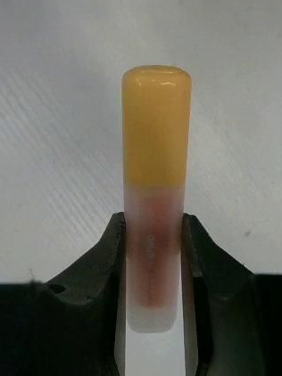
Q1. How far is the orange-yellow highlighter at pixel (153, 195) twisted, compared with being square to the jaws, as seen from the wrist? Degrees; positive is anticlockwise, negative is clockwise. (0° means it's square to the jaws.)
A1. -2

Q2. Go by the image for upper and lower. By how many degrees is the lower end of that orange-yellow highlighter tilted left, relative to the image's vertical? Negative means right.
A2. 1

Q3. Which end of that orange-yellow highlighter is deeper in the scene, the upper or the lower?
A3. The lower end.

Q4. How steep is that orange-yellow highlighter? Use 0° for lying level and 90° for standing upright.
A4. 15°.

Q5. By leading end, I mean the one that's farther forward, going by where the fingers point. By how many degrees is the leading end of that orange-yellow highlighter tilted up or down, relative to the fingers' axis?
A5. Up by 62°.

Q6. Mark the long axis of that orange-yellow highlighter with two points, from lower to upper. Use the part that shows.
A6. (150, 332) and (156, 66)

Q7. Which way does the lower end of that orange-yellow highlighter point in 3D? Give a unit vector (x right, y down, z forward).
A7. x=-0.01, y=0.91, z=0.41

